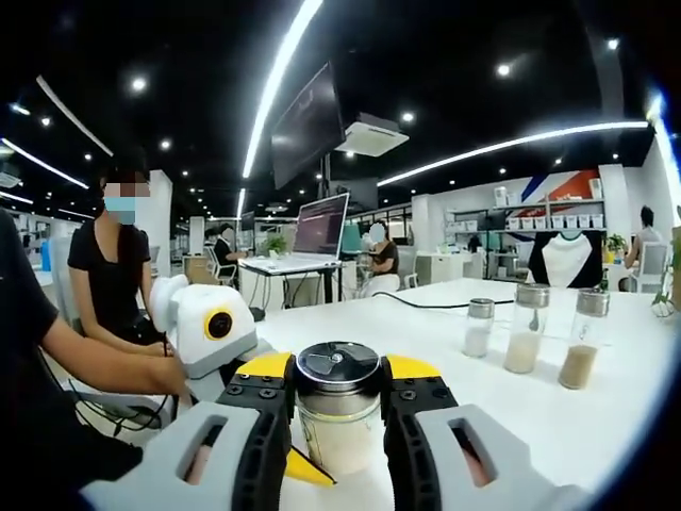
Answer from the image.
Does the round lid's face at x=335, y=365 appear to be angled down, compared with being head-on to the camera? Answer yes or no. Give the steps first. Normal (right, down, forward): x=0.01, y=-0.97, z=-0.26
Result: no
